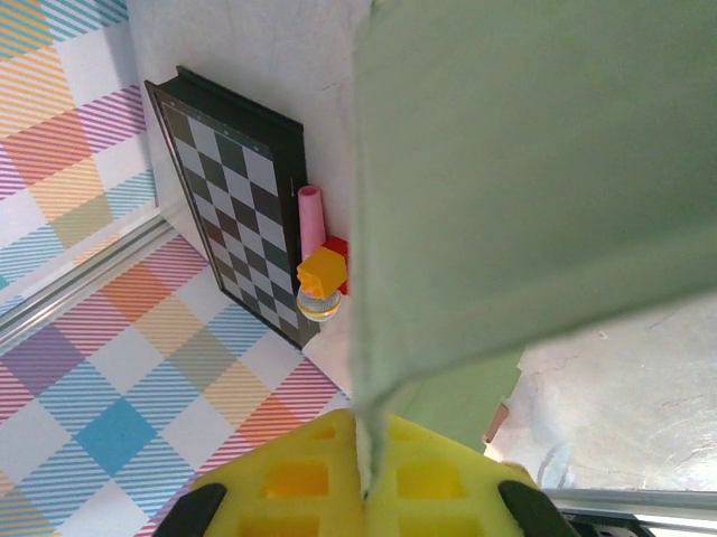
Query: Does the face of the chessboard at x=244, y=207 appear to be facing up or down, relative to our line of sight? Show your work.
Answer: Normal (right, down, forward): (-0.61, 0.60, -0.52)
Result: Down
